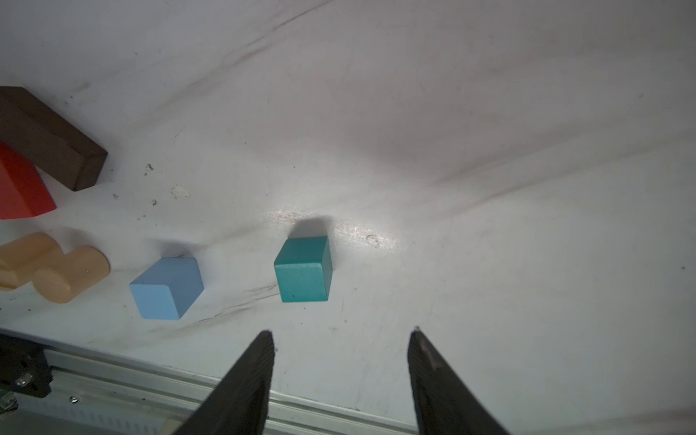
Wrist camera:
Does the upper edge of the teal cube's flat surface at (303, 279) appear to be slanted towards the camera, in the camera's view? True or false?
true
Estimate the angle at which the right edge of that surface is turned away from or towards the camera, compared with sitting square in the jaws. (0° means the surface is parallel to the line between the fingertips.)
6 degrees towards
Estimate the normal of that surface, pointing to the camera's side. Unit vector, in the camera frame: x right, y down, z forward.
(-0.06, 0.40, -0.92)
